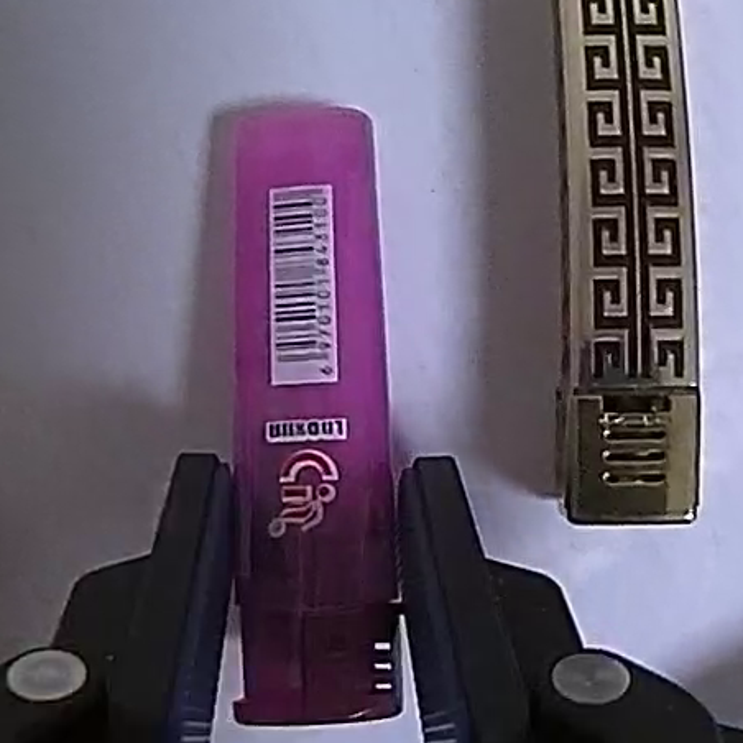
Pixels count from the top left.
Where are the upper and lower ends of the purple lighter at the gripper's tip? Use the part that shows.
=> (x=310, y=105) and (x=324, y=723)
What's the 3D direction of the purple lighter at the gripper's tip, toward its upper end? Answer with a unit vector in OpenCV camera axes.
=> x=-0.04, y=-0.98, z=0.19
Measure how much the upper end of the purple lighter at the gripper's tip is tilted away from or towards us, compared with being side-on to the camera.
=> away by 9°
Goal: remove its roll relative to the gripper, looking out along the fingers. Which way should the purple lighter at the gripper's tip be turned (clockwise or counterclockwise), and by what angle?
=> turn it CW by 1°
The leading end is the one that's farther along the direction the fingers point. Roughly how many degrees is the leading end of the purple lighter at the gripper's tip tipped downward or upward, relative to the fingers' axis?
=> up by 56°
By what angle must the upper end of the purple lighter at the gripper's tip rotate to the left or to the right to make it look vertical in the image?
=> turn it right by 1°
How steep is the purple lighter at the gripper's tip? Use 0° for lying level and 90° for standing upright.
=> 7°
